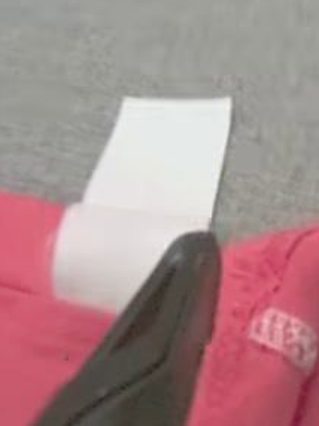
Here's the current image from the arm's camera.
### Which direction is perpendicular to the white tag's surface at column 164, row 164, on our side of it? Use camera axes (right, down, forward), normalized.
x=-0.25, y=-0.53, z=-0.81

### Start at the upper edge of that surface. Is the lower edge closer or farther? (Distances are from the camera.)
Closer.

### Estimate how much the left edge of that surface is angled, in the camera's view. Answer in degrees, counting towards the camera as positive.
-17

